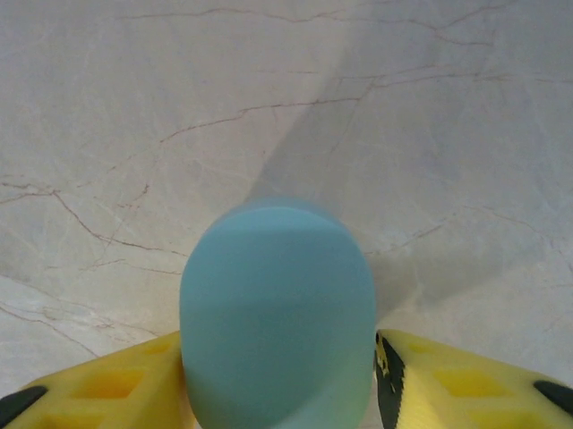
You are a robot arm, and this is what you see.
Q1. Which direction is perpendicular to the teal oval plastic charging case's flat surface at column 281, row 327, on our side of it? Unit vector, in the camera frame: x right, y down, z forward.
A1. x=0.00, y=0.11, z=-0.99

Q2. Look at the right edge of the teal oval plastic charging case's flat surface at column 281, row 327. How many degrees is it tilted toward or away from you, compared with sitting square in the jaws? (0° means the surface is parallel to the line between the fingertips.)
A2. 0 degrees.

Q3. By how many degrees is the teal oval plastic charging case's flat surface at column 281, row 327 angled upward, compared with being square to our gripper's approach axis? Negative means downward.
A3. 20

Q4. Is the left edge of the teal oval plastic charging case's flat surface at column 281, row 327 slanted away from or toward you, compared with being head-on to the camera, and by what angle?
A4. 1 degree away.

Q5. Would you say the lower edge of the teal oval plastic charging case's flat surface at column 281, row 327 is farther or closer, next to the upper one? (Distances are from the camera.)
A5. Farther.

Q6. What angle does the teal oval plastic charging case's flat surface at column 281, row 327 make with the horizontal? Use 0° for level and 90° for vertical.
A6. 5 degrees.

